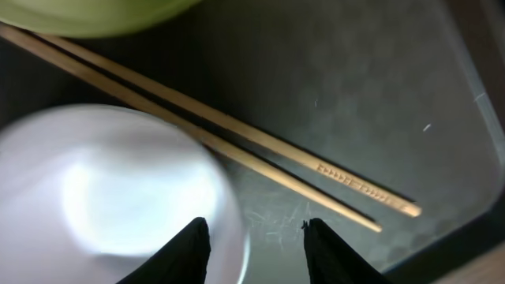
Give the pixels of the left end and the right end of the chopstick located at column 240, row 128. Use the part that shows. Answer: column 37, row 31 and column 420, row 213
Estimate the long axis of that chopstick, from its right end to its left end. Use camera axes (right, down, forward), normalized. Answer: (-0.90, -0.42, -0.10)
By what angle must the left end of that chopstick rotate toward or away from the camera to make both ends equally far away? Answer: Turn it 3° away from the camera.
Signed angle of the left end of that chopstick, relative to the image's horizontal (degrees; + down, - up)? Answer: -25
